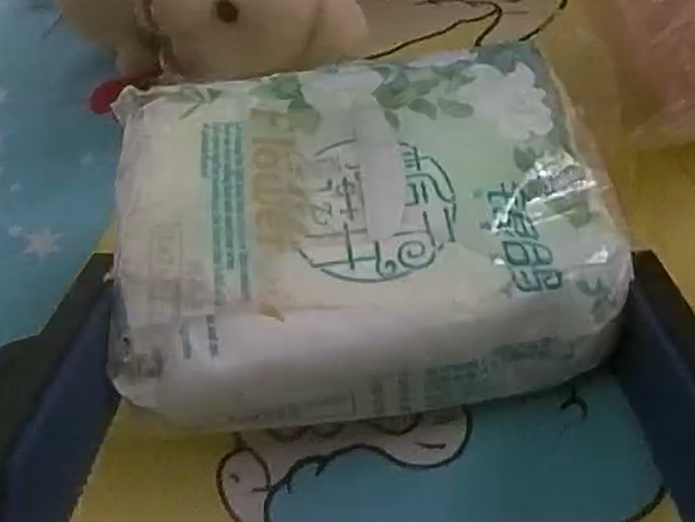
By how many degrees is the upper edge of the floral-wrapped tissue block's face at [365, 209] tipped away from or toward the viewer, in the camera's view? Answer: Away by 33 degrees.
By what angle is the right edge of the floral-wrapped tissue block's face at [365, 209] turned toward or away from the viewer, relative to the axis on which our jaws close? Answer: Toward by 4 degrees.
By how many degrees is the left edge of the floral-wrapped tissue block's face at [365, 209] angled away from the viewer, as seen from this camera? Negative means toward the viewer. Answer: 5
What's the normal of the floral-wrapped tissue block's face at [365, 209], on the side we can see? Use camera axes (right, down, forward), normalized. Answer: x=-0.09, y=-0.48, z=-0.87
